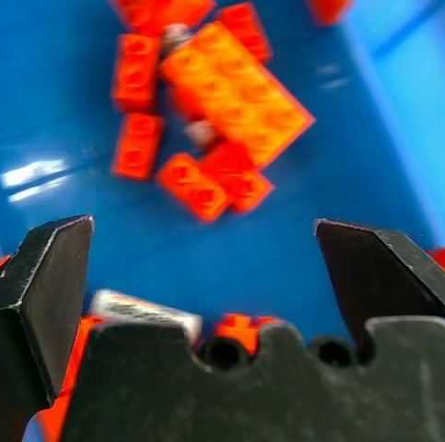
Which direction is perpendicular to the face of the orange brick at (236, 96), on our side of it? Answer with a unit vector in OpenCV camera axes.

[0.07, -0.05, -1.00]

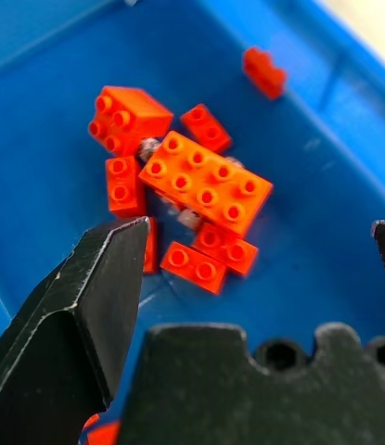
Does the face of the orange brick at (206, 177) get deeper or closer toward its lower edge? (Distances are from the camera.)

Closer.

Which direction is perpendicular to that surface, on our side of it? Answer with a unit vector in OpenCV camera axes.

[-0.20, -0.18, -0.96]

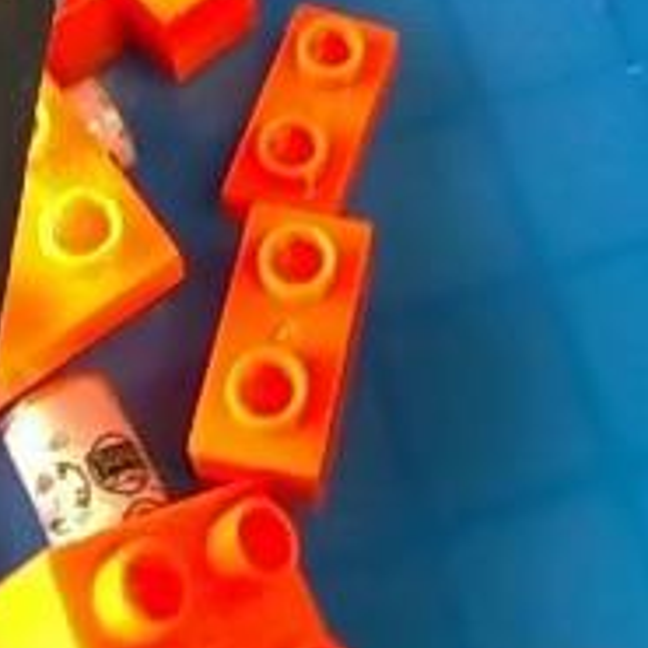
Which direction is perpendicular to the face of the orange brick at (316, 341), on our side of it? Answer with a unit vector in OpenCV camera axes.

[-0.02, -0.37, -0.93]

